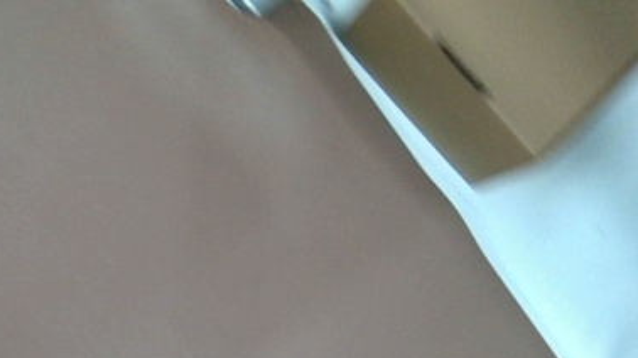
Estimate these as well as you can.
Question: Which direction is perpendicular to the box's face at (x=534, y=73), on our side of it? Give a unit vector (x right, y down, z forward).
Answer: [0.32, -0.27, -0.91]

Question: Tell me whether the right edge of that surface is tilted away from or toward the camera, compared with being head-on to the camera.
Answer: away

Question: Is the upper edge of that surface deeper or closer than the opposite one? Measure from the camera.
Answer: deeper

